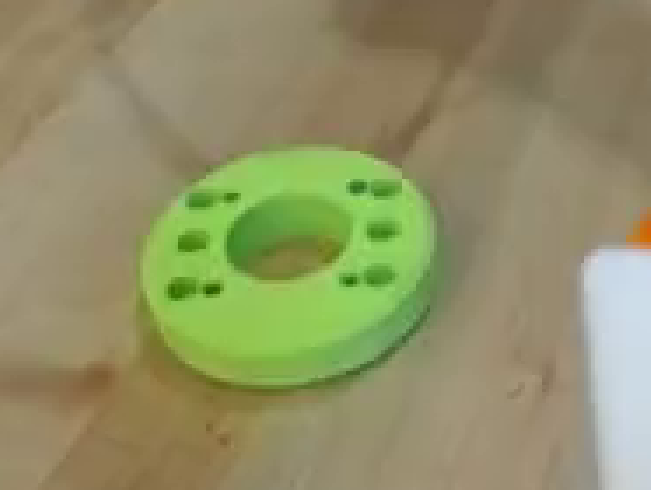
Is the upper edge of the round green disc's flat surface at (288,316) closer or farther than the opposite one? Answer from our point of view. Farther
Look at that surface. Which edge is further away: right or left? Left
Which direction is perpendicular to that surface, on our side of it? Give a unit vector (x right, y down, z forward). (-0.13, -0.69, -0.71)
